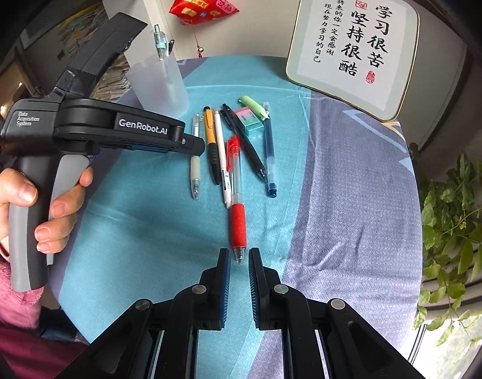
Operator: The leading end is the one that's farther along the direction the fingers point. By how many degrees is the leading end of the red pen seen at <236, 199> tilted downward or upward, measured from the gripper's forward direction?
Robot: upward by 46°
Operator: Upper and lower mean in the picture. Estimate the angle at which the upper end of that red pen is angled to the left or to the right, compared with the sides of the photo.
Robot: to the left by 3°
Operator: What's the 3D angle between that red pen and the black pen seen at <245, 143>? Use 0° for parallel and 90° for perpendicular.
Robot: 16°
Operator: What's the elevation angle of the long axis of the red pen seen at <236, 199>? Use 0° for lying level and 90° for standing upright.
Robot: 2°
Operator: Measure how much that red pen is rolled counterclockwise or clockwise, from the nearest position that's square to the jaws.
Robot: counterclockwise by 5°
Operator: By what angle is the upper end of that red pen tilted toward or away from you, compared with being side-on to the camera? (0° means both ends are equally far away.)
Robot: away from me by 35°
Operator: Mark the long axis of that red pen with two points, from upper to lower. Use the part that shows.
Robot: <233, 135> and <240, 264>
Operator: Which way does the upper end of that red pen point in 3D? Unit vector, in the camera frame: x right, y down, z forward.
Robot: [-0.06, -0.83, 0.55]
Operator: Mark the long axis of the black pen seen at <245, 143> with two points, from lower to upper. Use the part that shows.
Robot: <266, 183> and <223, 103>
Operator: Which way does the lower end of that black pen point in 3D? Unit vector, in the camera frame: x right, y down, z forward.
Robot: [0.33, 0.80, -0.50]
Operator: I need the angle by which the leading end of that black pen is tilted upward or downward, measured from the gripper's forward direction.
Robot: upward by 48°
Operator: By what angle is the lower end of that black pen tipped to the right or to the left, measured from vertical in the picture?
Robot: to the right by 29°
